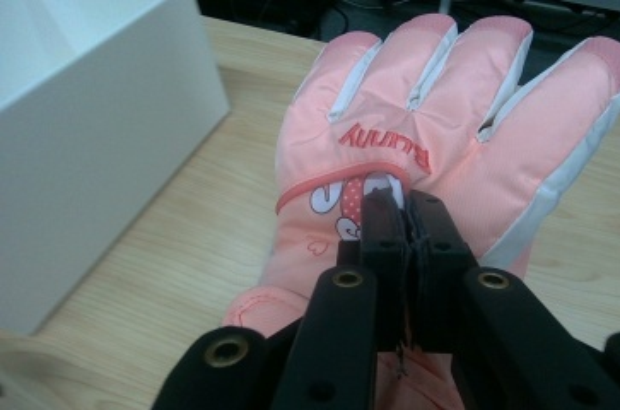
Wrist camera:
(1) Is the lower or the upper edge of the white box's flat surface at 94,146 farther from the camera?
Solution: Lower.
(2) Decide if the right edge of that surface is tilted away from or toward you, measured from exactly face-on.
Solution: Away.
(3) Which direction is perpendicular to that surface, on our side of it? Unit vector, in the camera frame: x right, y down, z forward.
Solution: x=0.90, y=0.30, z=-0.31
